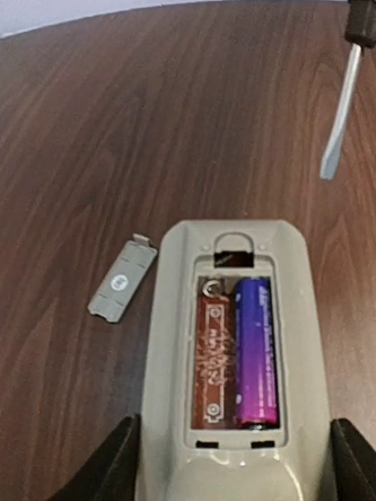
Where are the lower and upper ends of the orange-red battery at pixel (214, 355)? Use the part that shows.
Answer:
(213, 429) and (215, 280)
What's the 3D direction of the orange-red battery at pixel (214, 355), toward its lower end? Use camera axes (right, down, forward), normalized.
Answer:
[-0.07, 0.77, -0.63]
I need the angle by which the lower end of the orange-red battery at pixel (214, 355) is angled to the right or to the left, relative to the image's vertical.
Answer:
1° left
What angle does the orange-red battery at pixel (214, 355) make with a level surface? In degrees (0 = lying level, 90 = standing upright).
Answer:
7°
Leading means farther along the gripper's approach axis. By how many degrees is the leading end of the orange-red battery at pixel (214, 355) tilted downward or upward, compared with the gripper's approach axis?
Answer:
25° up
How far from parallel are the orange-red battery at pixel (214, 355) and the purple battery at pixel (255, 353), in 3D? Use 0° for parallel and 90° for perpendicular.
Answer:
1°
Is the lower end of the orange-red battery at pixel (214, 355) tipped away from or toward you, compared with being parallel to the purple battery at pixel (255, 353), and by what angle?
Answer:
1° away
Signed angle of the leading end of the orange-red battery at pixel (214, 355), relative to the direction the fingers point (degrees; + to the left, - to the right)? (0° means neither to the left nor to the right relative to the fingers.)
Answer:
1
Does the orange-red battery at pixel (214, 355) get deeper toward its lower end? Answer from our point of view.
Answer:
no
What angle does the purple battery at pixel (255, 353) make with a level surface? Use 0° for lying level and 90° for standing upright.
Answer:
8°
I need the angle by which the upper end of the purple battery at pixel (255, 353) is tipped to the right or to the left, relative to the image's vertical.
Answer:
3° left
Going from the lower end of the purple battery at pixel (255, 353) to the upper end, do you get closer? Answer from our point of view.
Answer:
no
